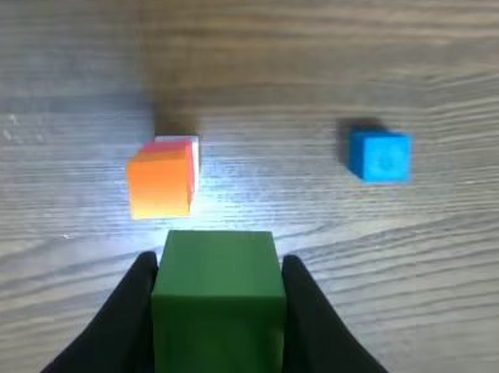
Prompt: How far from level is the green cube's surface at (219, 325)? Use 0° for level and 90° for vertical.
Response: 3 deg

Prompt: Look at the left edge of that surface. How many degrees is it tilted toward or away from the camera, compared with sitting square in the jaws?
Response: 1 deg toward

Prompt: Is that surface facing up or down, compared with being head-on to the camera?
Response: down

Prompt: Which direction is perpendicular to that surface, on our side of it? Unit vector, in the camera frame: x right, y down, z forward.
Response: (0.09, 0.28, -0.96)

